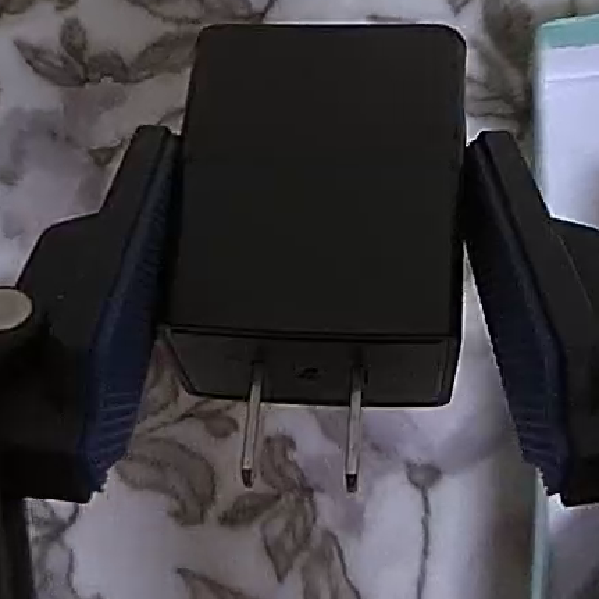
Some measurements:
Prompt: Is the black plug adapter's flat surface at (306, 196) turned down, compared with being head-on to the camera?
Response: no

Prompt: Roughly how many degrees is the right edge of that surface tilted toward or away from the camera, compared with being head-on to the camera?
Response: toward by 4°

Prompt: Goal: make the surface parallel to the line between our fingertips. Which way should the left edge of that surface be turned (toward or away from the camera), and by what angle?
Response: turn it toward the camera by 3°

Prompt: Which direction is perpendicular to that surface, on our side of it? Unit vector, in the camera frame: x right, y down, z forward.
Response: (-0.07, -0.39, -0.92)

